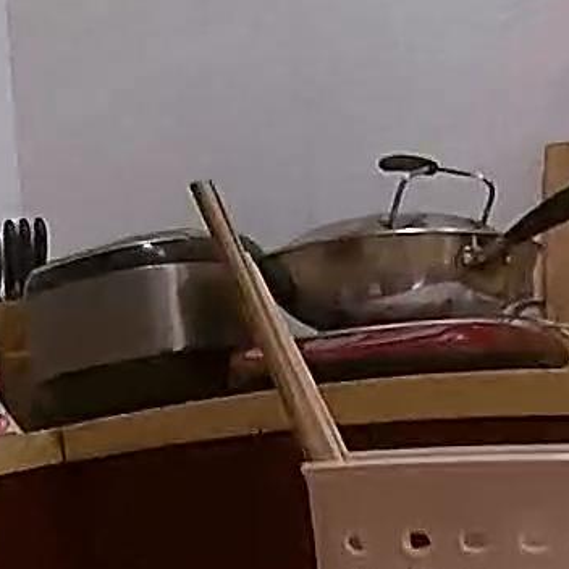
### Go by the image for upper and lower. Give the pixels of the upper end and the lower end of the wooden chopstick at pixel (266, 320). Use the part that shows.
(197, 180) and (332, 464)

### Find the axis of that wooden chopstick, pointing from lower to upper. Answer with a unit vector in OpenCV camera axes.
x=-0.40, y=-0.91, z=0.14

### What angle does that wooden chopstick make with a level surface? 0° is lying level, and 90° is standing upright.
72°

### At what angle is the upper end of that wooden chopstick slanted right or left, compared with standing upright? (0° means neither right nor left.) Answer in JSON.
{"direction": "left", "degrees": 18}

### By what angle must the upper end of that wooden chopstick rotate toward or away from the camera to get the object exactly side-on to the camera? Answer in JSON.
{"turn": "toward", "degrees": 6}

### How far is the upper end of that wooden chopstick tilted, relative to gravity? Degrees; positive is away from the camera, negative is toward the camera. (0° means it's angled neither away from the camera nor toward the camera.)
2

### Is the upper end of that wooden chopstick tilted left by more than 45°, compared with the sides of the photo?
no

